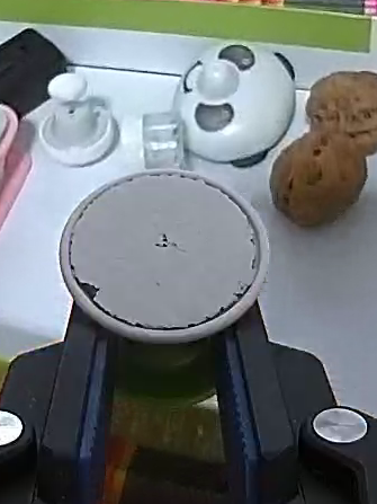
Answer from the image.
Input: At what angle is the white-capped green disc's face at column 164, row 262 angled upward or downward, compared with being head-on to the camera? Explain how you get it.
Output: Normal (right, down, forward): (0.01, -0.54, -0.84)
Result: up by 32°
